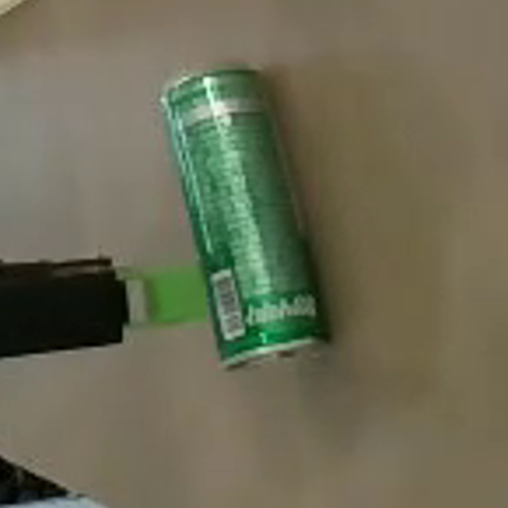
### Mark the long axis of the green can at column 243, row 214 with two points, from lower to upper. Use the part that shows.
column 271, row 358 and column 210, row 71

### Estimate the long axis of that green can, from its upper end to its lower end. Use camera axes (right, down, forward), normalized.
(0.19, 0.96, -0.20)

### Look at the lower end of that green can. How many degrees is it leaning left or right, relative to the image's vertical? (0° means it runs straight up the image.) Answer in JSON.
{"direction": "right", "degrees": 12}

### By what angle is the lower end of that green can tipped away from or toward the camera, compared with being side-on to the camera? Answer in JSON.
{"direction": "toward", "degrees": 13}

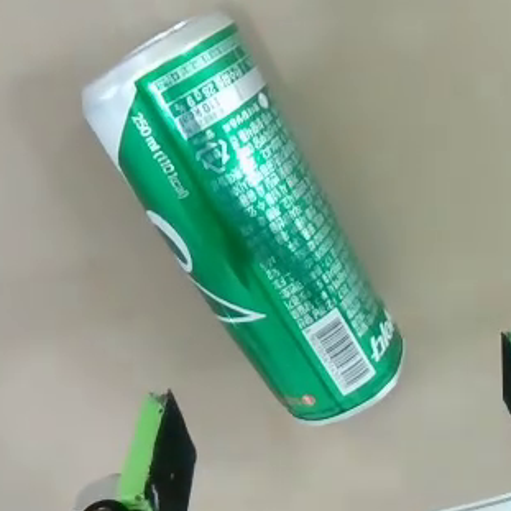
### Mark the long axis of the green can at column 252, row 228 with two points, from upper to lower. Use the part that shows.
column 143, row 44 and column 365, row 409

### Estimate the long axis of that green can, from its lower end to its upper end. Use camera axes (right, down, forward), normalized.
(-0.50, -0.80, -0.34)

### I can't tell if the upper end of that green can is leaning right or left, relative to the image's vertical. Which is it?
left

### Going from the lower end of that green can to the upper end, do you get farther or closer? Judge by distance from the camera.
closer

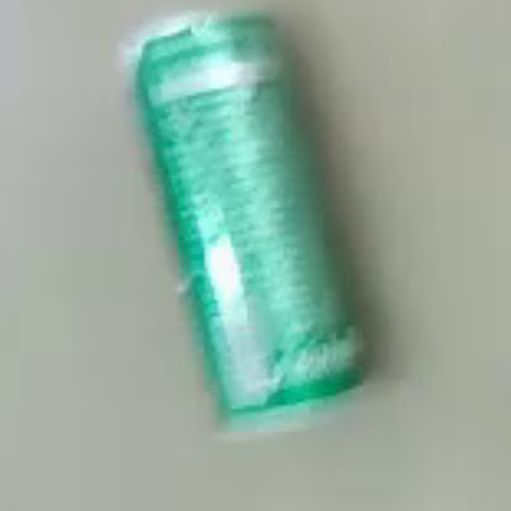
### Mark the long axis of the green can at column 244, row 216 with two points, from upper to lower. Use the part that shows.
column 186, row 14 and column 300, row 418

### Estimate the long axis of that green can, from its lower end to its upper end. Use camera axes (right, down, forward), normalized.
(-0.27, -0.96, -0.01)

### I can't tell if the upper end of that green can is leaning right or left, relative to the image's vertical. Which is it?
left

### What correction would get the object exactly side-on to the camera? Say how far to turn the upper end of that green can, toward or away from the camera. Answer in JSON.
{"turn": "toward", "degrees": 2}

